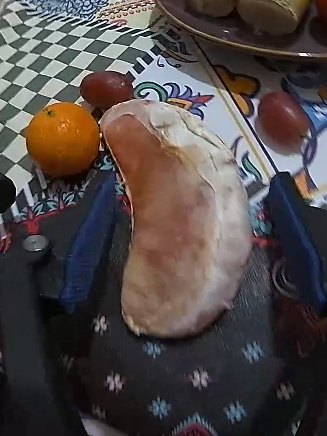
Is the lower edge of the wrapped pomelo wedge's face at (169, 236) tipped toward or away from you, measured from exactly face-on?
toward me
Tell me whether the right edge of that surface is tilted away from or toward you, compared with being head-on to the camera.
toward me
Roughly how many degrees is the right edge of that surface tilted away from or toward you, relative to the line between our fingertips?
27° toward me
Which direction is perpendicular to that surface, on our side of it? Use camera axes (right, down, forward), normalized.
x=-0.51, y=-0.21, z=-0.83
